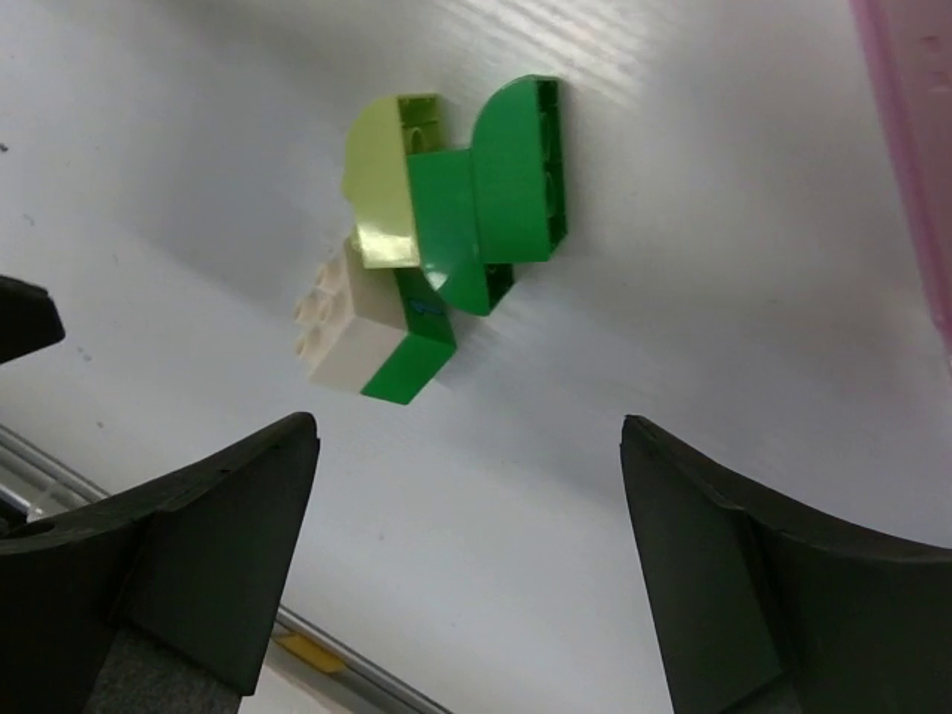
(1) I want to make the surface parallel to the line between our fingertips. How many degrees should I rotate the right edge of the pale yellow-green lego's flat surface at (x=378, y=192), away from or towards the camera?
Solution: turn it away from the camera by 17 degrees
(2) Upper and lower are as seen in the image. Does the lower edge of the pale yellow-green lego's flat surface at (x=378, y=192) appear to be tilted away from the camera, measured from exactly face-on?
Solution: yep
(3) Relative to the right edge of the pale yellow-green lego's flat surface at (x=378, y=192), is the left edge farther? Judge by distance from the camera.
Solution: yep
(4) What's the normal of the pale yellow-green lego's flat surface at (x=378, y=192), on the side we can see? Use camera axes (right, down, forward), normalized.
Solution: (-0.31, 0.40, -0.86)
